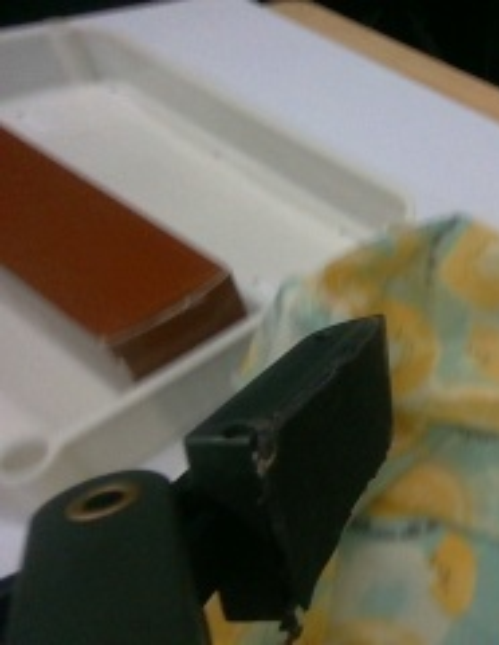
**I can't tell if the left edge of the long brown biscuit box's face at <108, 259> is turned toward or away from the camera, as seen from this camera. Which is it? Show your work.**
Normal (right, down, forward): [-0.26, -0.67, -0.69]
Result: away

